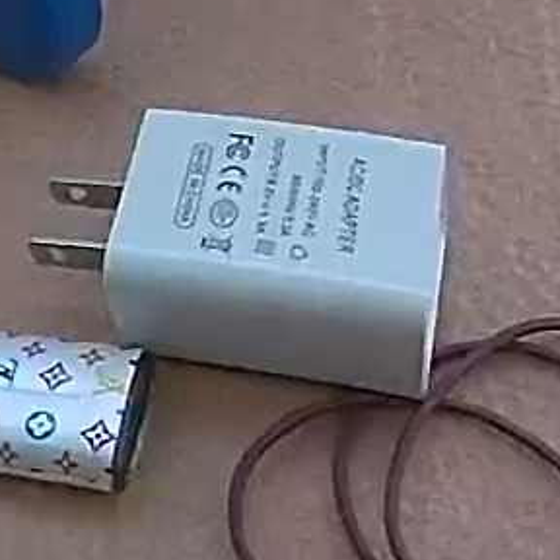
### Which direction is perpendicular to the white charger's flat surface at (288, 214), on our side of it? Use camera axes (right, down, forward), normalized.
[-0.06, -0.59, -0.80]

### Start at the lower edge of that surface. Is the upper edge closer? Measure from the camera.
no

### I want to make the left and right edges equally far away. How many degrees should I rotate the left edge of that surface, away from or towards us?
turn it towards us by 4°

